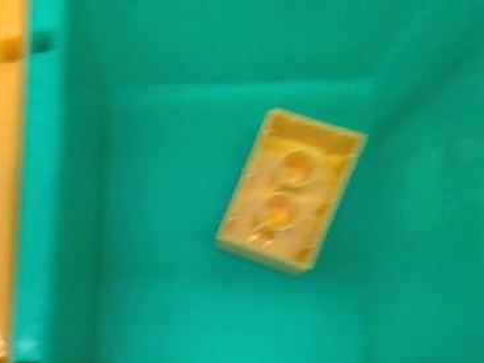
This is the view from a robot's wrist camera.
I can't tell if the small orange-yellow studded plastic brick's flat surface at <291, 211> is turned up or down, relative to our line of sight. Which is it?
Up.
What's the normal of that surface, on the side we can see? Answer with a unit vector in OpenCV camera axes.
(0.00, -0.28, -0.96)
